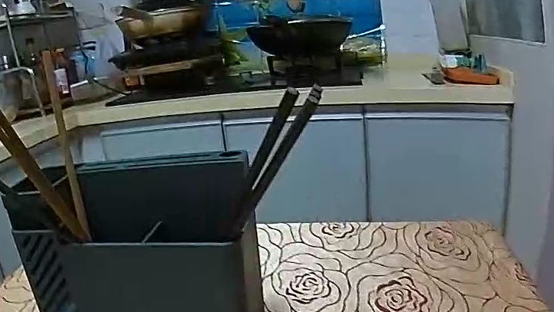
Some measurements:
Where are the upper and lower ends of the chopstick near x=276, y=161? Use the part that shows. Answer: x=321, y=87 and x=230, y=234
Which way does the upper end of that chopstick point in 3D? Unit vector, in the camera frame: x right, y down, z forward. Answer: x=0.45, y=-0.72, z=-0.52
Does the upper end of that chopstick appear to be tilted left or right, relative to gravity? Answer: right
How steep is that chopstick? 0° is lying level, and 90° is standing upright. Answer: 52°
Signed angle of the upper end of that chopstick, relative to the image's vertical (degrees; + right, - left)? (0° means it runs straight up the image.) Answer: 32
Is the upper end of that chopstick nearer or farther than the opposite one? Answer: nearer
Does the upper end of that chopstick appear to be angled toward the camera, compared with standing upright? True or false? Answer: true
